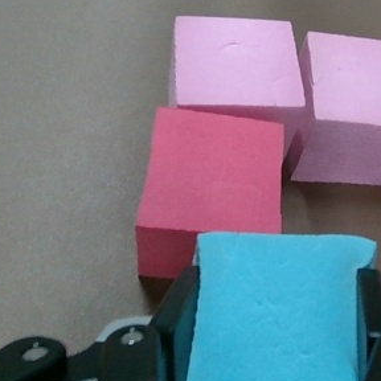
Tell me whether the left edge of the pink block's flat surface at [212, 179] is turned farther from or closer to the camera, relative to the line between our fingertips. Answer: closer to the camera
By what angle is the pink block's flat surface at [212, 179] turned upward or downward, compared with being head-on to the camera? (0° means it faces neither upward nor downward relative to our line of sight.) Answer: 28 deg upward
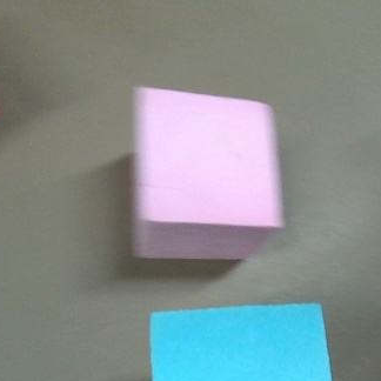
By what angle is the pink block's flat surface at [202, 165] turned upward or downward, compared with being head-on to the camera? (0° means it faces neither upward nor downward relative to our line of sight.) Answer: 26 deg upward
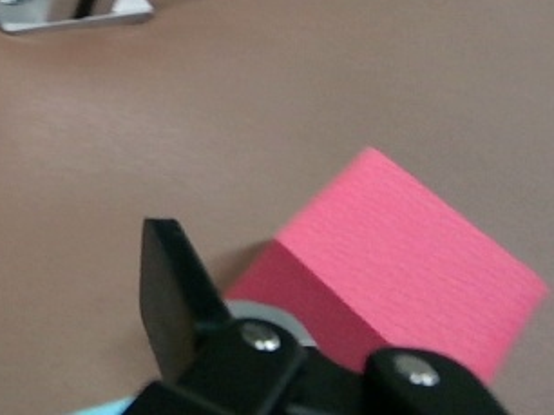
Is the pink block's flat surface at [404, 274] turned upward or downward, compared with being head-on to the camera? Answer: upward
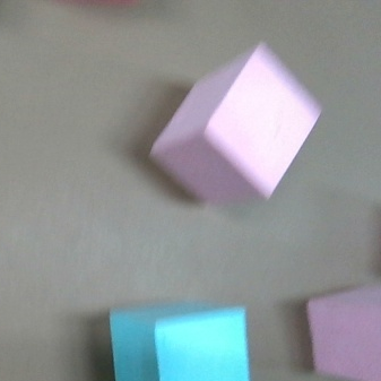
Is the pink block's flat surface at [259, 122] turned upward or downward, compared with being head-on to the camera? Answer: upward
